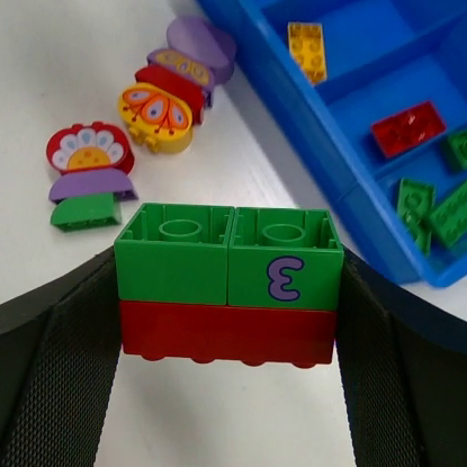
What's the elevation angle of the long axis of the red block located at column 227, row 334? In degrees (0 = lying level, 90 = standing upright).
5 degrees
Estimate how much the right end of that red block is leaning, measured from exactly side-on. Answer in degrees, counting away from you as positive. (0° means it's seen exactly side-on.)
-3
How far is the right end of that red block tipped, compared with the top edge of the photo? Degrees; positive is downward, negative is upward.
4
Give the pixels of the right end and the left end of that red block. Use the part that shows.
column 335, row 341 and column 117, row 327
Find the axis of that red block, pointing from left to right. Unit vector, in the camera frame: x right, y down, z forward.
x=1.00, y=0.06, z=-0.04
